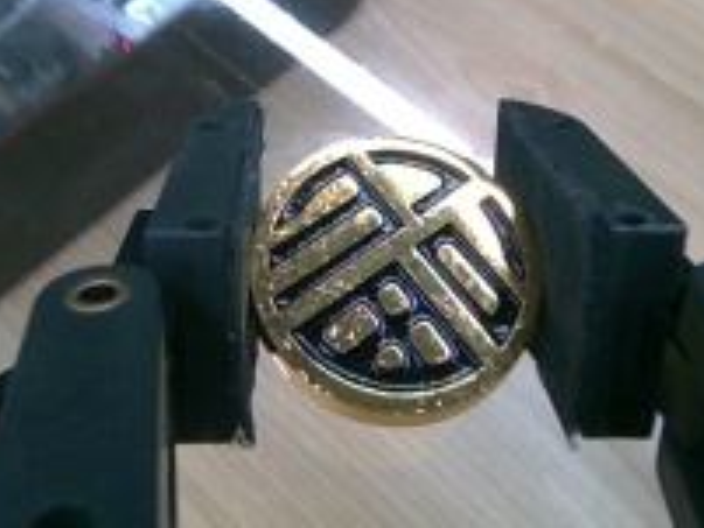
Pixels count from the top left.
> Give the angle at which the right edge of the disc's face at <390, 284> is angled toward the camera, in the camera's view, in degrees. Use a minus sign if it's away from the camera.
-3
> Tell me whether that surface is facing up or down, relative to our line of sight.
Up
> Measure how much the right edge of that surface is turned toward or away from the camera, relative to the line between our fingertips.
Toward by 3°
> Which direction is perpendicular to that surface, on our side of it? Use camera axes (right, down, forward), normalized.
[0.00, -0.30, -0.95]
